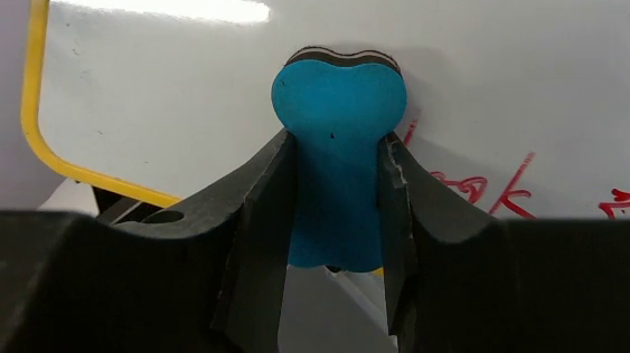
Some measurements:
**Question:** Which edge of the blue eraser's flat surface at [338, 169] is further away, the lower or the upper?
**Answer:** lower

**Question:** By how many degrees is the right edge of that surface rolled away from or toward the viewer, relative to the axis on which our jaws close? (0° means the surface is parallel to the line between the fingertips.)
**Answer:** 3° toward

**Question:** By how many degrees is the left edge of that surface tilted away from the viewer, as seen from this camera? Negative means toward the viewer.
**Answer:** 6

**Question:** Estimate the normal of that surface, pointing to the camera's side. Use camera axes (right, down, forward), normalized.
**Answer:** x=-0.15, y=0.47, z=-0.87

